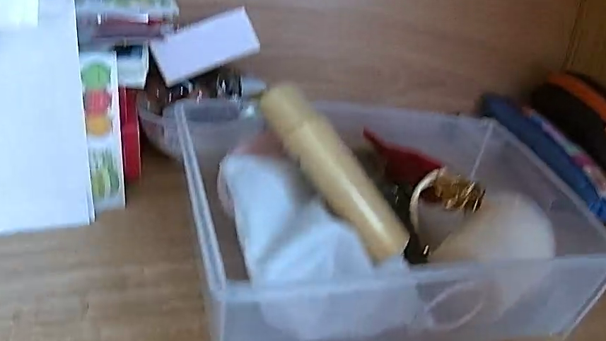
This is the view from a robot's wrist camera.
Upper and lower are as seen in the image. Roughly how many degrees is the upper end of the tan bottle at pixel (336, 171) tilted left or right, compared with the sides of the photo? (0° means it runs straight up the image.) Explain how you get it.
Ends: upper (269, 89); lower (397, 257)
Result: 37° left
